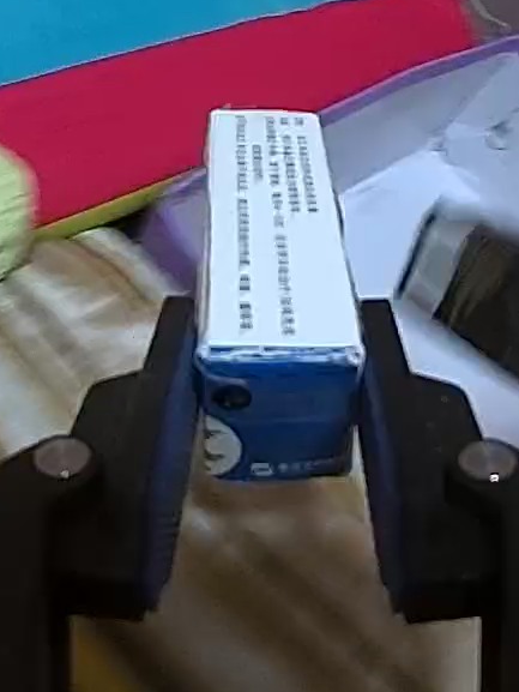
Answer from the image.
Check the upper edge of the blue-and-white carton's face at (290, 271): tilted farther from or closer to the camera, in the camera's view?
Farther.
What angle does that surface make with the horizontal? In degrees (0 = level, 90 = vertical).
24 deg.
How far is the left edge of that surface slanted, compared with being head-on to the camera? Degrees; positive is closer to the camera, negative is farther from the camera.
6
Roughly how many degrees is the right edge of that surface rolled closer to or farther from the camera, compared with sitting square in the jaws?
3 deg farther.
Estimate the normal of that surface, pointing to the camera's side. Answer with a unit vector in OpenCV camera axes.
x=0.05, y=-0.67, z=-0.74
